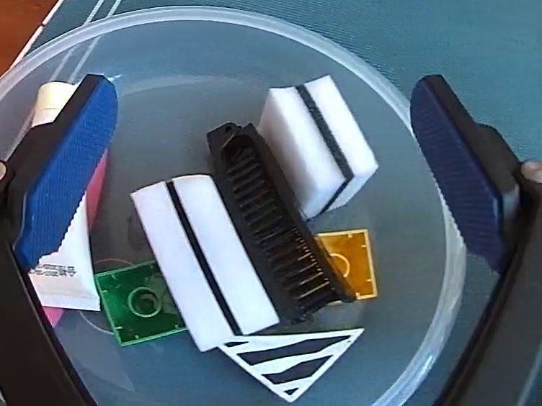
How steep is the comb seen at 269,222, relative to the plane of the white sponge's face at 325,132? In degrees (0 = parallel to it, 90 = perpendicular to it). 9 deg
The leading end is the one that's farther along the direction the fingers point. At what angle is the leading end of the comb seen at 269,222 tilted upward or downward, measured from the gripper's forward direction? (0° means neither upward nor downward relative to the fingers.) up by 14 deg
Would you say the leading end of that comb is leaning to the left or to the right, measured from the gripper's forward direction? left
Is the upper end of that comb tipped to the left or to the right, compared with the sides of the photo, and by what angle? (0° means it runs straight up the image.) left by 26 deg
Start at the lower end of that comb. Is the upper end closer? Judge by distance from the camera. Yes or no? no
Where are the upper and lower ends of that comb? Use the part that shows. 225,125 and 317,317
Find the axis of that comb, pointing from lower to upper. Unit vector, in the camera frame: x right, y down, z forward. x=-0.38, y=-0.81, z=0.44
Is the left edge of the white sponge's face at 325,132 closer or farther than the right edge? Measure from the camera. closer
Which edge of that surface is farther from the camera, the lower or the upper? upper
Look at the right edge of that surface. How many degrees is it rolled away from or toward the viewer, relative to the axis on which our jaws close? away by 5 deg
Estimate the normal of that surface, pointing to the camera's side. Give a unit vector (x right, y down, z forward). x=0.11, y=-0.36, z=-0.92
